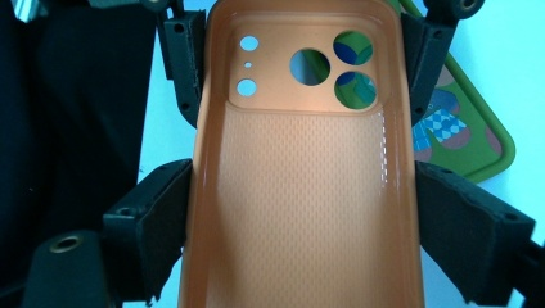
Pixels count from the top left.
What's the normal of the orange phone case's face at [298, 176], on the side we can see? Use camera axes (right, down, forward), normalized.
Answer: x=0.00, y=-0.28, z=-0.96
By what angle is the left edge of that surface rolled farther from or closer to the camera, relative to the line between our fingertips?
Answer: 0°
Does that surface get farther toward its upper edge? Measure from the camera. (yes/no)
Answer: yes
